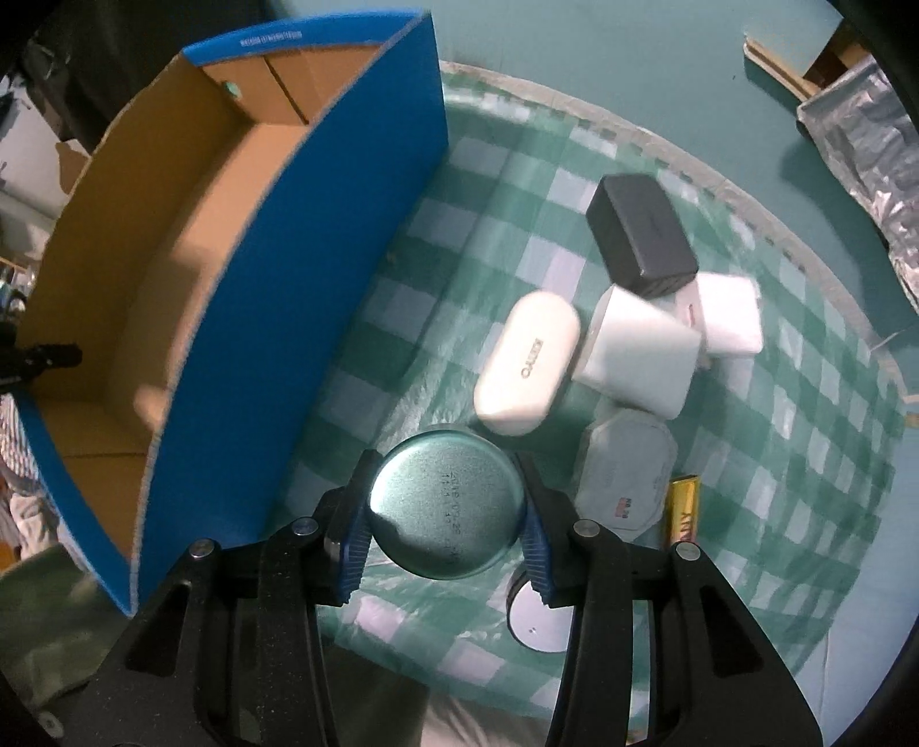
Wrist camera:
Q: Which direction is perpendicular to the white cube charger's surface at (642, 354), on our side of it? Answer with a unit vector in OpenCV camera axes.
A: [-0.08, -0.06, -1.00]
